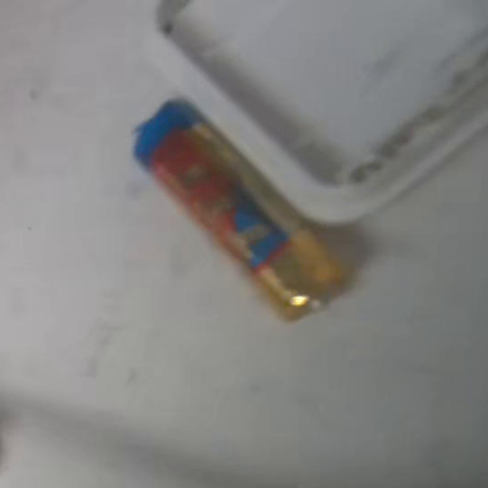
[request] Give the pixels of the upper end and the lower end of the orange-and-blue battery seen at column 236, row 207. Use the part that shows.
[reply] column 154, row 111 and column 321, row 305
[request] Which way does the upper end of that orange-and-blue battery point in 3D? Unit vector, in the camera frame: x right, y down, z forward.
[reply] (-0.61, -0.73, 0.31)
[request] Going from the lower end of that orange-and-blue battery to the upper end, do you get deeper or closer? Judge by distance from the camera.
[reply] Deeper
